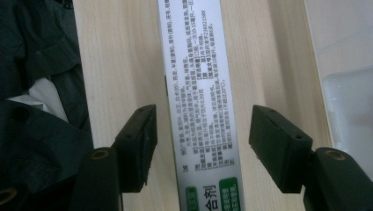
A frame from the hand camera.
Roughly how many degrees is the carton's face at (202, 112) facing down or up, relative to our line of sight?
down by 2 degrees
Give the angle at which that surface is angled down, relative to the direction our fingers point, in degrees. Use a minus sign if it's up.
-17
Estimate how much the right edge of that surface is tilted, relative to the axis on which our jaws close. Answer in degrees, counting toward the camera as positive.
-3
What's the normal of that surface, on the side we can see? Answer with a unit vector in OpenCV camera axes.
x=0.06, y=-0.01, z=-1.00
